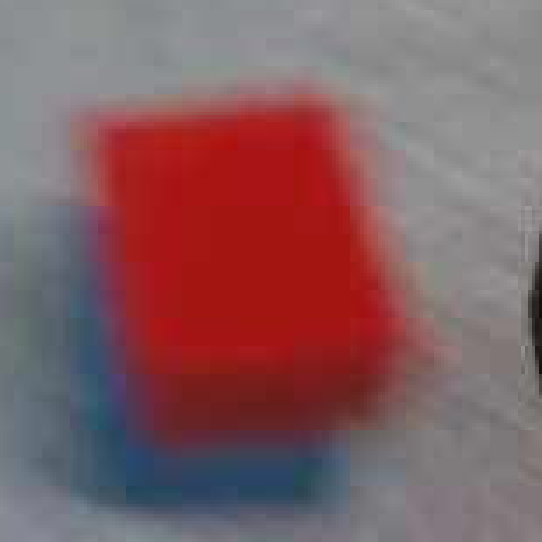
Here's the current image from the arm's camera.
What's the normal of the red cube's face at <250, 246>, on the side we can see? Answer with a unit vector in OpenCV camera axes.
(-0.04, -0.35, -0.94)
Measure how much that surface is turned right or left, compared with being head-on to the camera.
Left by 3 degrees
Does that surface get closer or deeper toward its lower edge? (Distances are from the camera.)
Closer
